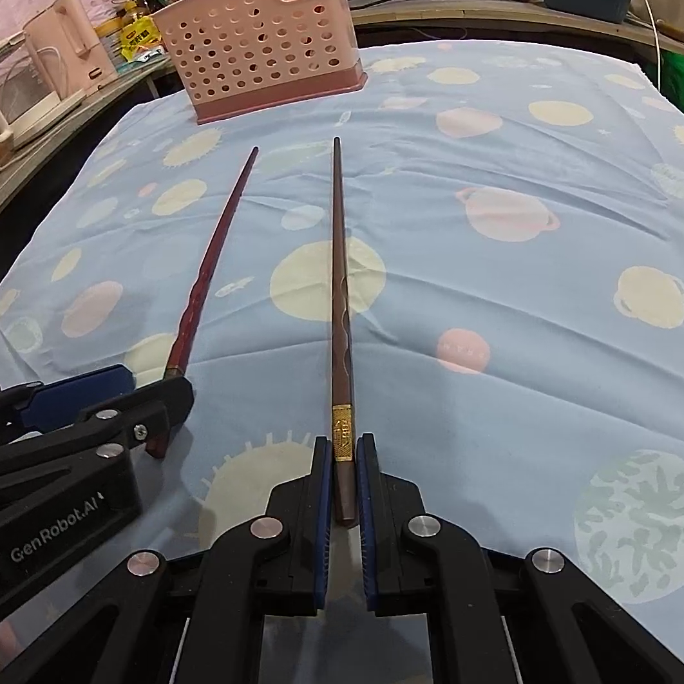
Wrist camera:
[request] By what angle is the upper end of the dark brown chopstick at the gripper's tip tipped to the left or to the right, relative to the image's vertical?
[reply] left by 1°
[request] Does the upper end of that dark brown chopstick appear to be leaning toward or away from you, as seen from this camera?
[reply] away
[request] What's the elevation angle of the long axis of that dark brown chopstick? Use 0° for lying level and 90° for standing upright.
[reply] 1°
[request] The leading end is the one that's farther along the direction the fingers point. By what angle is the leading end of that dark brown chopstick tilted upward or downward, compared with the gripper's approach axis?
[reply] up by 39°
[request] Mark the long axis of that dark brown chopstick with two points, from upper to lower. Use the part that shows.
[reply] (336, 137) and (345, 526)
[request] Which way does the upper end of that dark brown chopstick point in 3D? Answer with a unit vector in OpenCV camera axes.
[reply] x=-0.02, y=-0.80, z=0.61
